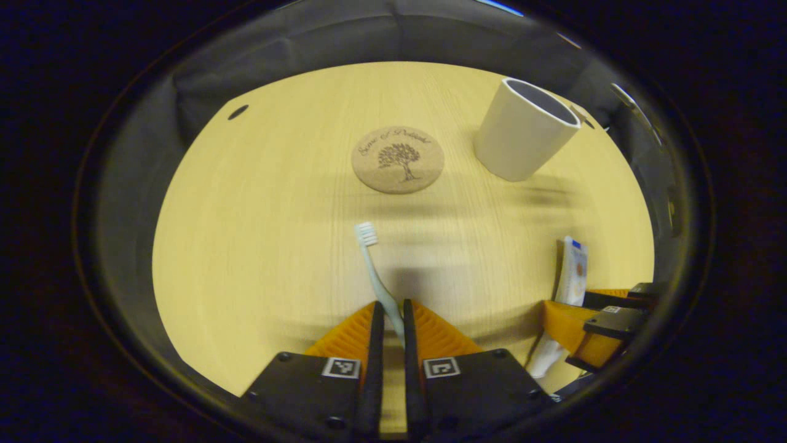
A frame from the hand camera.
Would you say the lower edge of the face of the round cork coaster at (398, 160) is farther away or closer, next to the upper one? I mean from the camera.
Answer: closer
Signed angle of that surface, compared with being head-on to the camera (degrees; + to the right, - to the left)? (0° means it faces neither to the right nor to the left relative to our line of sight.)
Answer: 0
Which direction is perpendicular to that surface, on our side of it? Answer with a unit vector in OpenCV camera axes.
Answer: x=-0.01, y=-0.26, z=-0.97
